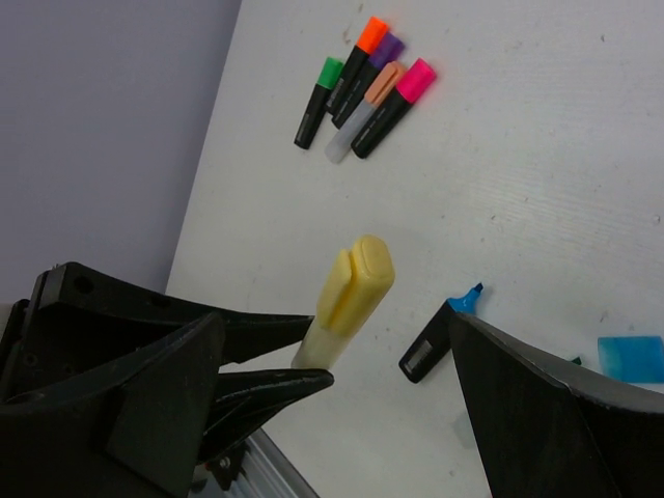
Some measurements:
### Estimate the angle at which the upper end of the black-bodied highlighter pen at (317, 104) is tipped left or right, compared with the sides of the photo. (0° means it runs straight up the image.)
23° right.

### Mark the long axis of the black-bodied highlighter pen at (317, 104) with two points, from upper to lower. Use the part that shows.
(336, 59) and (299, 146)

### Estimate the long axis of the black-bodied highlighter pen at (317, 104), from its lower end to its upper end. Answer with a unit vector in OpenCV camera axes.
[0.41, -0.86, -0.31]

